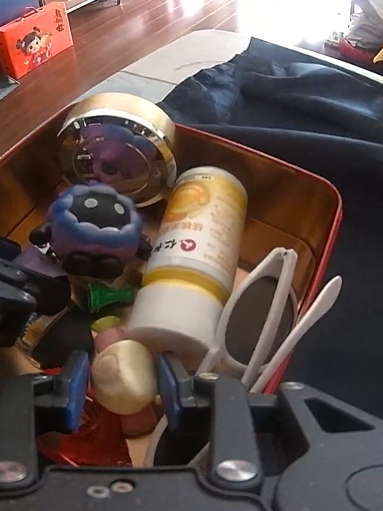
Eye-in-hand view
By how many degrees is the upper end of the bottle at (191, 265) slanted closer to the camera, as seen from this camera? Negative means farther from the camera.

-35

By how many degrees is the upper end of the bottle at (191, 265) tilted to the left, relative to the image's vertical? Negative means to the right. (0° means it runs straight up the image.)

-15

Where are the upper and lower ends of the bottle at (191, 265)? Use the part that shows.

(216, 167) and (163, 362)

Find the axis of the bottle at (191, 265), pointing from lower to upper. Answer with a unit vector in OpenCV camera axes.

x=0.22, y=-0.80, z=0.56

